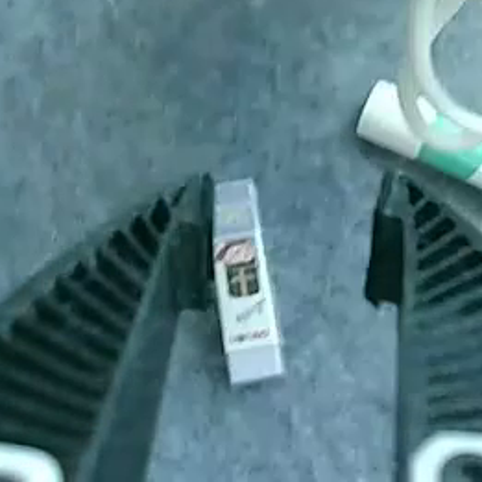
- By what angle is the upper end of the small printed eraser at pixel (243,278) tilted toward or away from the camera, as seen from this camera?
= away by 12°
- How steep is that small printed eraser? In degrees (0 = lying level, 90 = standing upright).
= 1°
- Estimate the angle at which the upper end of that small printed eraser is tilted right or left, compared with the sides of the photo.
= left by 8°
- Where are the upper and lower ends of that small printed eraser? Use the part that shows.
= (229,182) and (257,381)
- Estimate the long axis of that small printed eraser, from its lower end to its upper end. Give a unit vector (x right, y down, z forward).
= [-0.14, -0.96, 0.24]
